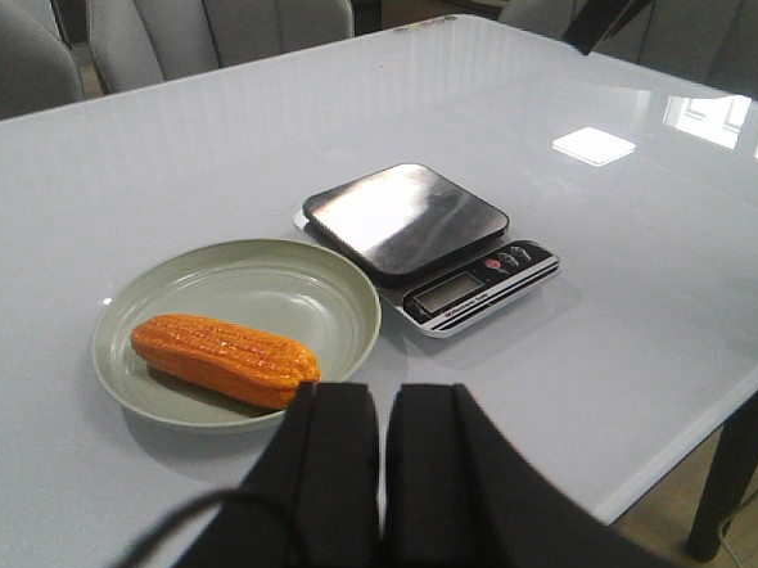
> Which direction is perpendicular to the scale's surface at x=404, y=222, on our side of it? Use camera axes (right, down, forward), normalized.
[0.00, -0.78, -0.62]
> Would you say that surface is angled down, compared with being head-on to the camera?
no
